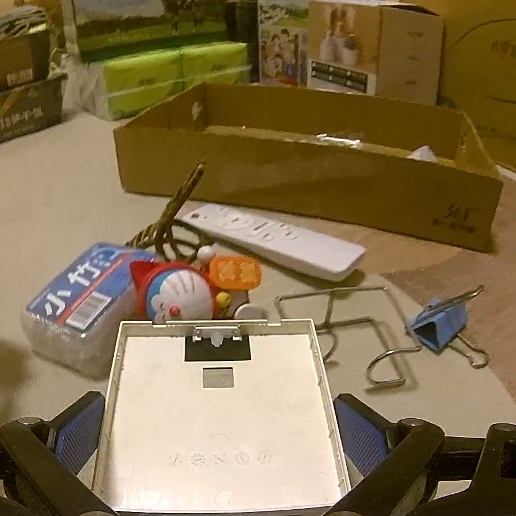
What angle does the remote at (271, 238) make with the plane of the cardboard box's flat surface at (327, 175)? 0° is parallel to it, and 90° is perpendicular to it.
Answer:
22°
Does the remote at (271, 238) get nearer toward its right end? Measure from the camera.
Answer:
Yes
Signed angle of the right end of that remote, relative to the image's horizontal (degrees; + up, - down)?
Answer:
-19
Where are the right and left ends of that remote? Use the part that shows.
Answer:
(359, 270) and (182, 209)
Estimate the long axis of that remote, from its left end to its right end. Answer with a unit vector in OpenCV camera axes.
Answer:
x=0.77, y=0.30, z=-0.56
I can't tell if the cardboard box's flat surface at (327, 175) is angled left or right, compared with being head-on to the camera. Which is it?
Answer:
Left
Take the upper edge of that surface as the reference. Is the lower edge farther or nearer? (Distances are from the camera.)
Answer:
Farther
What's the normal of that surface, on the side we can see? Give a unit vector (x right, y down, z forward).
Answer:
x=-0.29, y=0.56, z=-0.78
